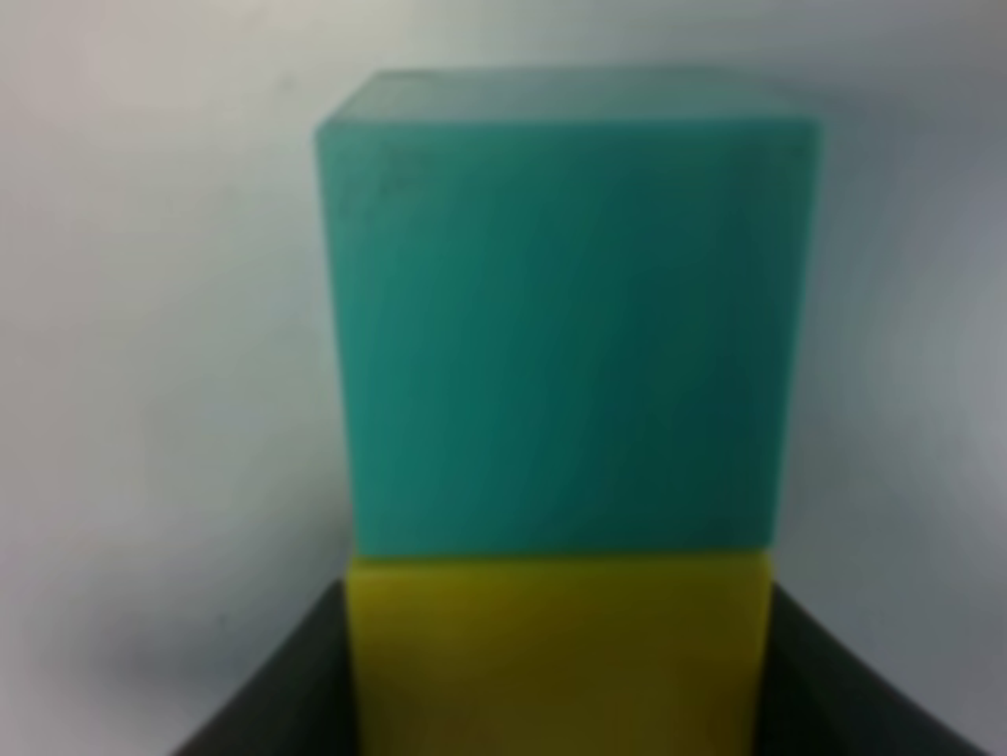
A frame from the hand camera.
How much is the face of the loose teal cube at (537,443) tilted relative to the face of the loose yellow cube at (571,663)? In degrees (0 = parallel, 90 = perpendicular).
2°
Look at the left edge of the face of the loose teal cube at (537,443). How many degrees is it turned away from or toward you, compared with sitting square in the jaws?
3° toward
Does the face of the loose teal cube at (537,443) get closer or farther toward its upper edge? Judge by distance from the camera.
closer
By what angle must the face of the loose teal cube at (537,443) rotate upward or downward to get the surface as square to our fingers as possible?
turn it 2° up
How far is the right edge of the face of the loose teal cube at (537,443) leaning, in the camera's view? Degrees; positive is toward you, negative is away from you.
-6
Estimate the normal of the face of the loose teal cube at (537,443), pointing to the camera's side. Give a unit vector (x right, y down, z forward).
(0.06, 0.41, -0.91)
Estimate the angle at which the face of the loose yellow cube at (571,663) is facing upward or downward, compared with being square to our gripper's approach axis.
0°
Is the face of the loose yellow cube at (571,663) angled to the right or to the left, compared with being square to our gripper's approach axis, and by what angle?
3° right
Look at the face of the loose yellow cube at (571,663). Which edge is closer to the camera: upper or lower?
upper
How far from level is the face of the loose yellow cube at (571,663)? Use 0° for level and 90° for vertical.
3°
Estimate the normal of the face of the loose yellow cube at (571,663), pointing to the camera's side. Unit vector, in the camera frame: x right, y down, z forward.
(0.05, 0.38, -0.93)
